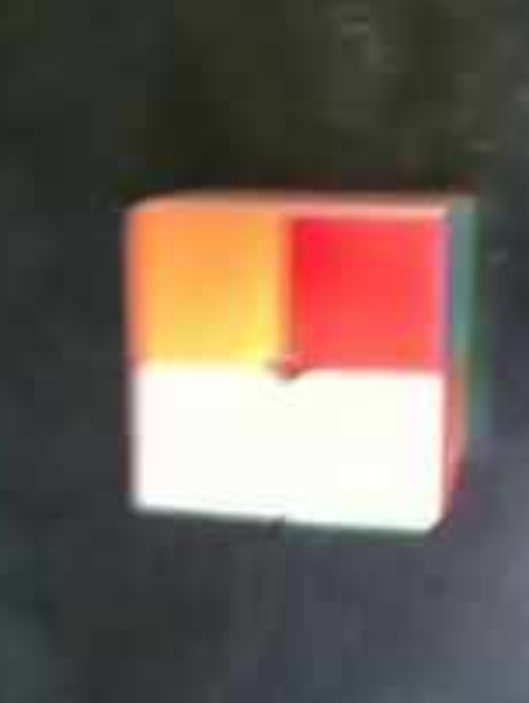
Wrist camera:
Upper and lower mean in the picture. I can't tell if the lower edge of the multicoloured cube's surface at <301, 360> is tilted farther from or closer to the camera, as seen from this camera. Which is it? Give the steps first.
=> Normal (right, down, forward): [-0.27, 0.16, -0.95]
Result: Farther from the camera
